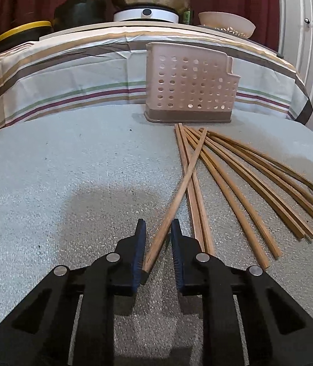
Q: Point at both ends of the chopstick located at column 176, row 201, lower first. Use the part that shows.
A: column 143, row 271 and column 206, row 128
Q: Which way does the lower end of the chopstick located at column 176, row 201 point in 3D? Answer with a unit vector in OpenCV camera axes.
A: (-0.38, 0.62, -0.69)
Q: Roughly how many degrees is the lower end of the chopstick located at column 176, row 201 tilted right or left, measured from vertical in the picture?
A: left by 24°
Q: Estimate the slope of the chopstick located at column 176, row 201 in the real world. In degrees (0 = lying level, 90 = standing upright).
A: 0°
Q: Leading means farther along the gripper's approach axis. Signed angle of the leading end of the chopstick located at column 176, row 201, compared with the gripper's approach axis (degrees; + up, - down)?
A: 26
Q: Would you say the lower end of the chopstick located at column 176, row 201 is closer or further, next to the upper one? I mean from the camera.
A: closer
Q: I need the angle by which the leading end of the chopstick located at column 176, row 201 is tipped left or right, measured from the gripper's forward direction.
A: right by 24°
